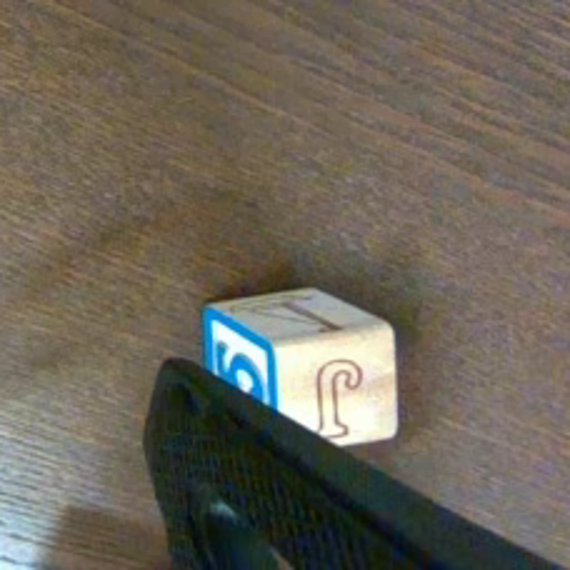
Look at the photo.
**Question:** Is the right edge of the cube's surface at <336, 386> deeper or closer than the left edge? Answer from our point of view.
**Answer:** deeper

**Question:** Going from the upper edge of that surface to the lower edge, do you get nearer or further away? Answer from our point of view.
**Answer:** further away

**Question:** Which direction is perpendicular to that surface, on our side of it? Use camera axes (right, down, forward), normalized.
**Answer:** x=0.57, y=0.26, z=-0.78

